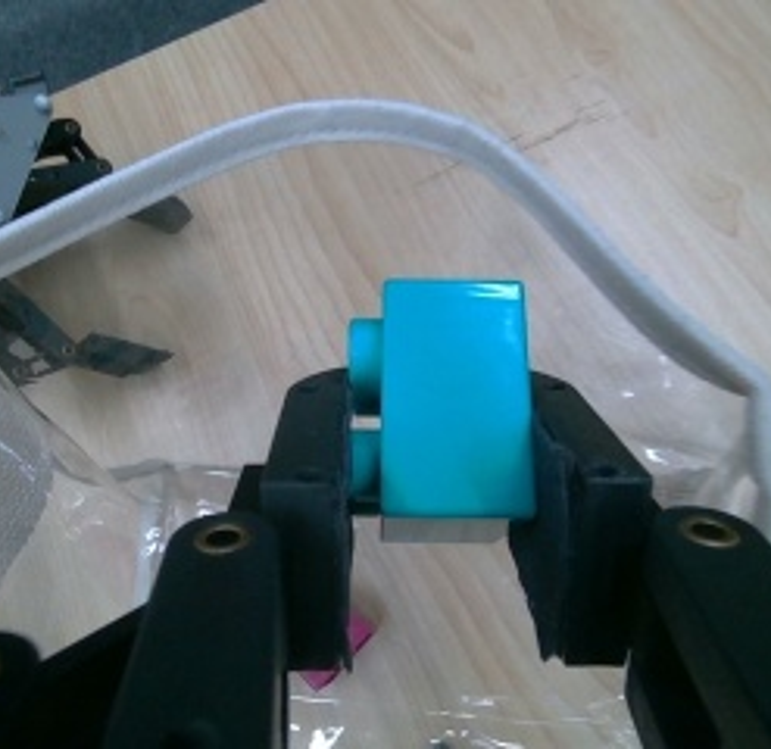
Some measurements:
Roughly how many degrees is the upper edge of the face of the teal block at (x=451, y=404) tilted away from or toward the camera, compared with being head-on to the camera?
18 degrees away from the camera
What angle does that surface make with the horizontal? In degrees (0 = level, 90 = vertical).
4 degrees
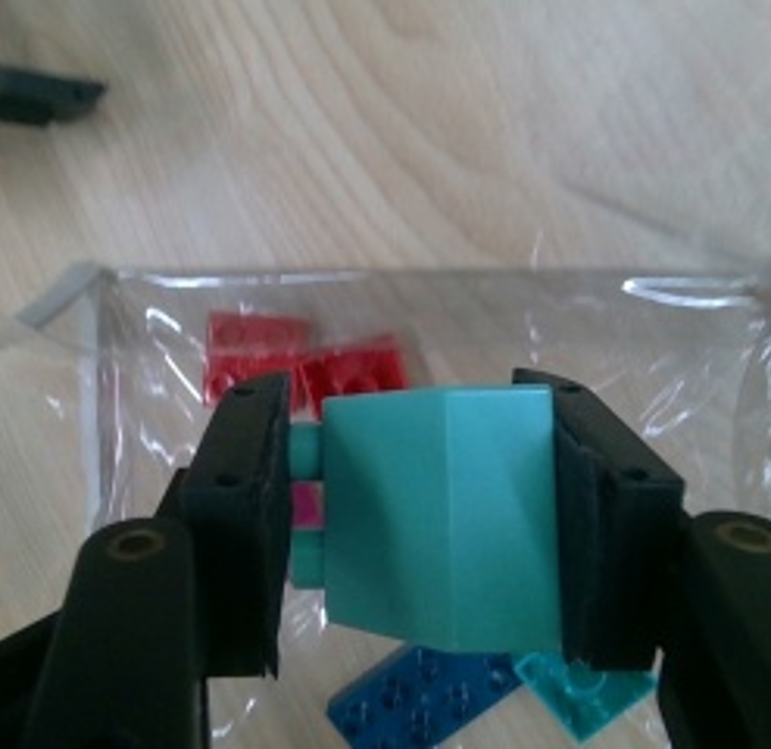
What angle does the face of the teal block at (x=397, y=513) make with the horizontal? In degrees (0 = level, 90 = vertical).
30 degrees
